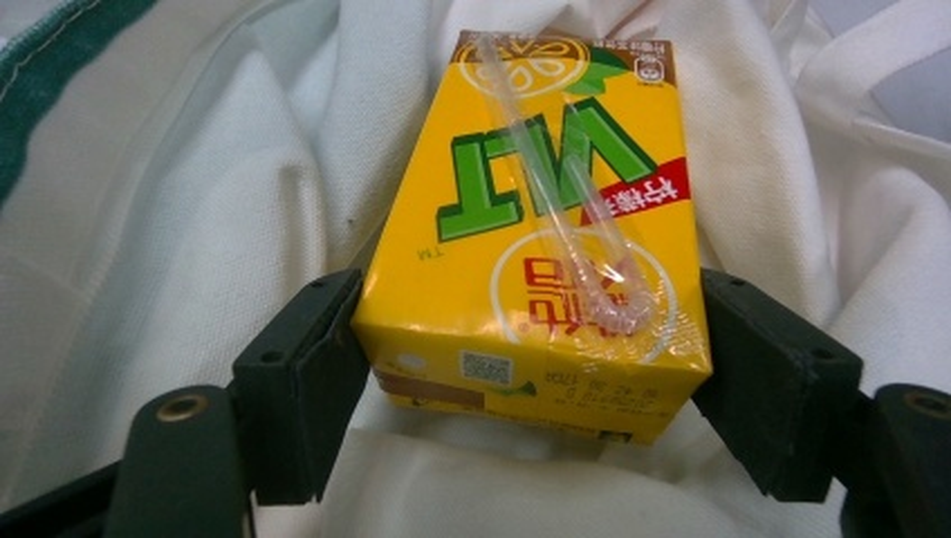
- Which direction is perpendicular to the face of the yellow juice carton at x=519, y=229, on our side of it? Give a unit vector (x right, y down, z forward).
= (-0.01, -0.55, -0.83)
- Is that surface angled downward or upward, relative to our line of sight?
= up
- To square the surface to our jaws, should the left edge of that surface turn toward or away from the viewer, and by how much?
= turn it 1° toward the viewer
